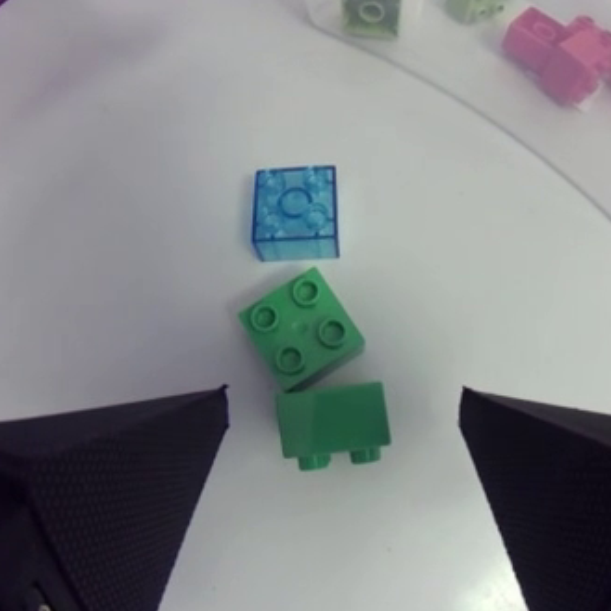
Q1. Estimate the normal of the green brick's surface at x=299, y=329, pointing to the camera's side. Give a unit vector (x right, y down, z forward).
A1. [-0.13, -0.27, -0.95]

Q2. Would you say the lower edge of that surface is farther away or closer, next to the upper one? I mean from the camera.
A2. closer

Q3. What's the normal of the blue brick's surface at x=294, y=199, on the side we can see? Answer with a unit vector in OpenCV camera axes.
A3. [-0.12, -0.24, -0.96]

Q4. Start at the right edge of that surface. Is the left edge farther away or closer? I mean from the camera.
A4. farther away

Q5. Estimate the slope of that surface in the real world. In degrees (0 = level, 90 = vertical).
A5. 1°

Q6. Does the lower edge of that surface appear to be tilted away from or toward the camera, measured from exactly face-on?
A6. toward the camera

